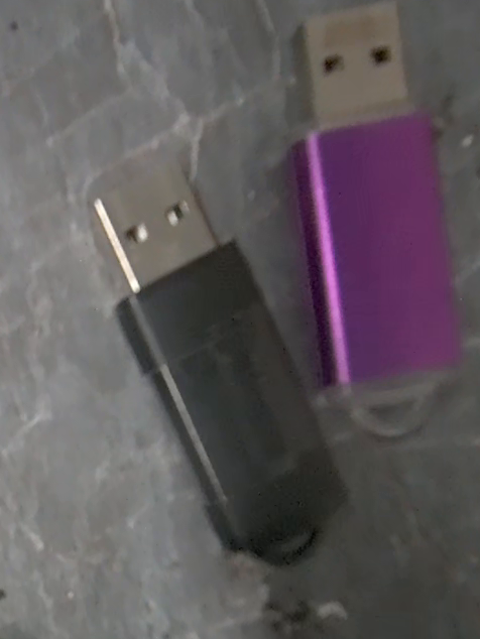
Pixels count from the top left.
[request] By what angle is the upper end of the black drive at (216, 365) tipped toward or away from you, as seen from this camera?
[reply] Away by 3 deg.
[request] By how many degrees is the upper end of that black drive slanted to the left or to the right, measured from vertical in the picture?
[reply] Left by 24 deg.
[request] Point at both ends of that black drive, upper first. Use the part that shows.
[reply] (128, 170) and (302, 559)
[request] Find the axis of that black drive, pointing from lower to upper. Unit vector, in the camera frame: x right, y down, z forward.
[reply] (-0.44, -0.89, 0.08)
